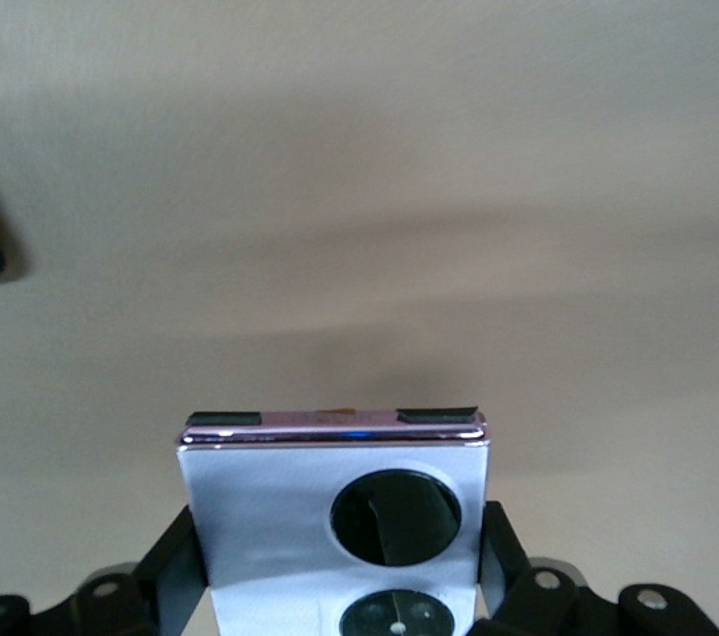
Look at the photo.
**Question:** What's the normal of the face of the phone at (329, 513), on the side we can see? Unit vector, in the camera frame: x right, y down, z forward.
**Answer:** x=-0.07, y=0.38, z=-0.92

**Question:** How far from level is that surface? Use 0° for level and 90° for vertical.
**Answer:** 5 degrees

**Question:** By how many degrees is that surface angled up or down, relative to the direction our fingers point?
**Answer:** down by 18 degrees

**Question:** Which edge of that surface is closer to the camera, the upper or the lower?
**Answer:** upper

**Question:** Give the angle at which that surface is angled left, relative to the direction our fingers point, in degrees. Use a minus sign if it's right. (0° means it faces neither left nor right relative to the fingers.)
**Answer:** 3

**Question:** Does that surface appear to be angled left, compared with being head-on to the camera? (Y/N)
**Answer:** Y

